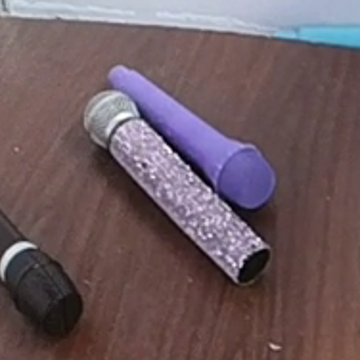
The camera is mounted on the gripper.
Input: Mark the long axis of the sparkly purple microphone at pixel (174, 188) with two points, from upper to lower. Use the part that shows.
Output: (92, 99) and (259, 273)
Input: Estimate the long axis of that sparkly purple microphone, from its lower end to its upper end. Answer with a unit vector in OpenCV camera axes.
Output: [-0.57, -0.56, 0.60]
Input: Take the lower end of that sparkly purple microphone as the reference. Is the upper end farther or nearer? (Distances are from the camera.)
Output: Farther
